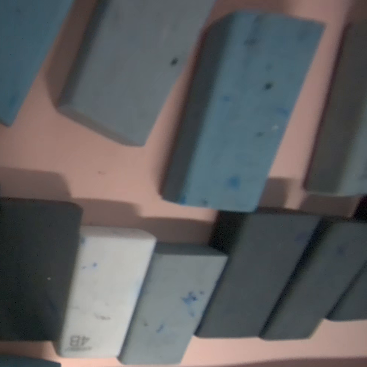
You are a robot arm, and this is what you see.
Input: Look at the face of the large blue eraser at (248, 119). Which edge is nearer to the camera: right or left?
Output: the left edge
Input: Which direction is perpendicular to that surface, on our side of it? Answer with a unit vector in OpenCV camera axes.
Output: [0.63, 0.16, -0.76]
